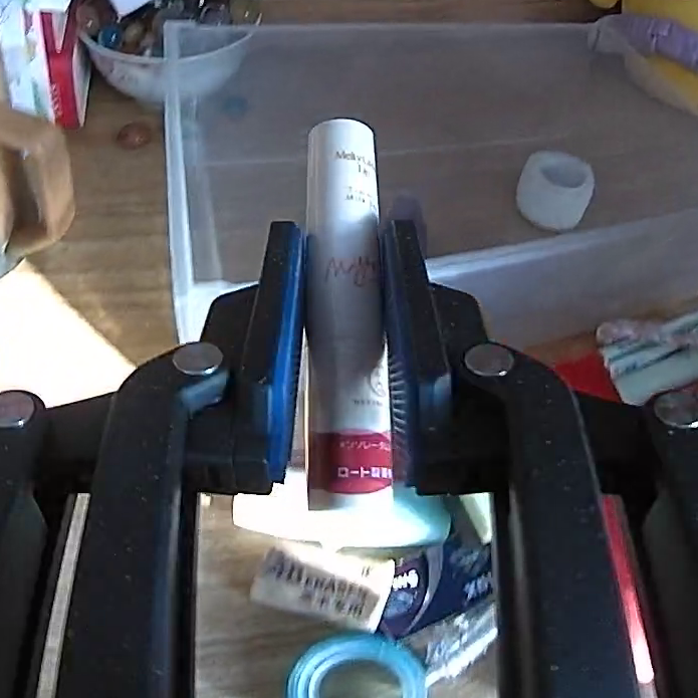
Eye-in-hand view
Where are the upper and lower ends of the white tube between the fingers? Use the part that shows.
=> 342,118 and 350,506
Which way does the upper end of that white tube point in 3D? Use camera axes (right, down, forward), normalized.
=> [-0.02, -0.97, 0.22]
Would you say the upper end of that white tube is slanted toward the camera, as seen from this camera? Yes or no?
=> No
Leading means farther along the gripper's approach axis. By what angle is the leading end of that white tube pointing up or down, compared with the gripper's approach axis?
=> 38° up
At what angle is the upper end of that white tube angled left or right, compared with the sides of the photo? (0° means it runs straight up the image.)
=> 1° left
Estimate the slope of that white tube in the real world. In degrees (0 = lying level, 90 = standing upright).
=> 19°
